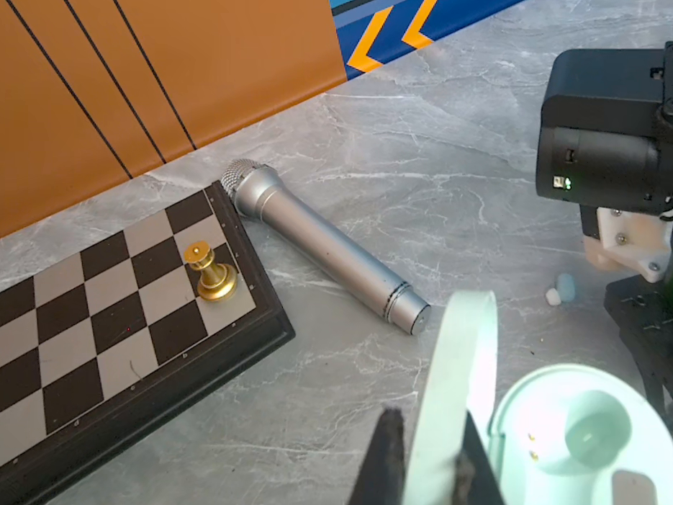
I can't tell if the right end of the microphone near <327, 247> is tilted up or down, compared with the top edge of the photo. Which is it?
down
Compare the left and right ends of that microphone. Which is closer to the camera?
the right end
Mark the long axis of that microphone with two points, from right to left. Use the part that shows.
<424, 324> and <226, 167>
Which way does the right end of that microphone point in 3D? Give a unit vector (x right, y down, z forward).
(0.69, 0.52, -0.50)
